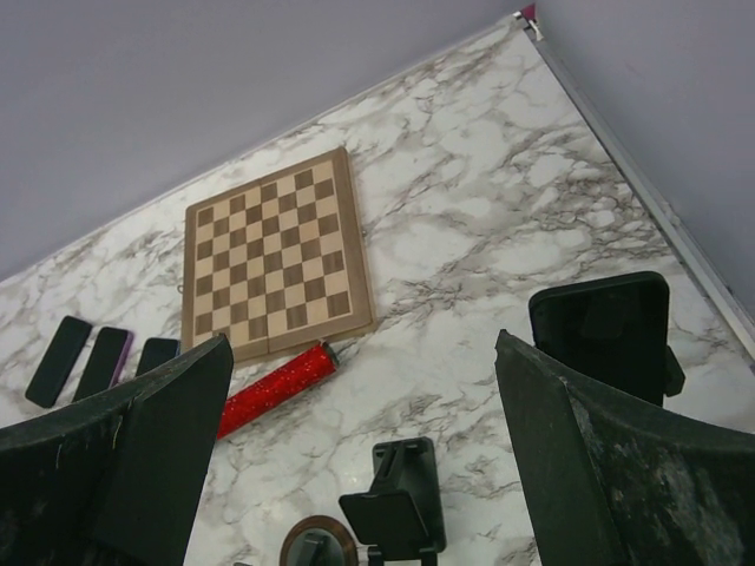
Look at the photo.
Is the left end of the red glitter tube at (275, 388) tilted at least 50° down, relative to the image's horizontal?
Nope.
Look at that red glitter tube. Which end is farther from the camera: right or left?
The left end.
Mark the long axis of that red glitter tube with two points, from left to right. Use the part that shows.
(211, 427) and (334, 353)
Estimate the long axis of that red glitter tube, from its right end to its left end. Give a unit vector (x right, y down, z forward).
x=-0.85, y=0.52, z=0.09
